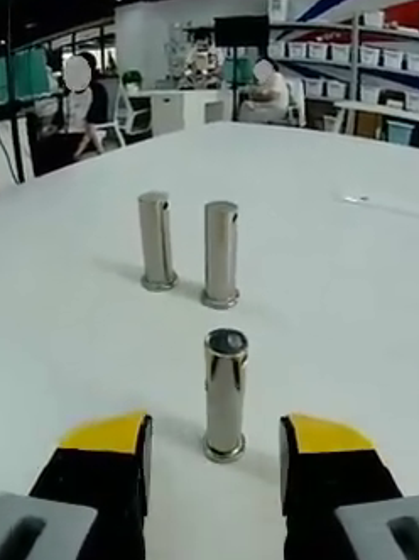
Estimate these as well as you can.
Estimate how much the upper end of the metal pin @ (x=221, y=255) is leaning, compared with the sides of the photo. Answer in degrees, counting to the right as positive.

1

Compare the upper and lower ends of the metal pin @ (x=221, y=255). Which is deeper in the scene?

The lower end

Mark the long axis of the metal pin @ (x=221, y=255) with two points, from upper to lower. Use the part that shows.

(x=221, y=202) and (x=220, y=308)

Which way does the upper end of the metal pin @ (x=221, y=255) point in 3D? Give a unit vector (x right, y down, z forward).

x=0.00, y=-0.86, z=-0.50

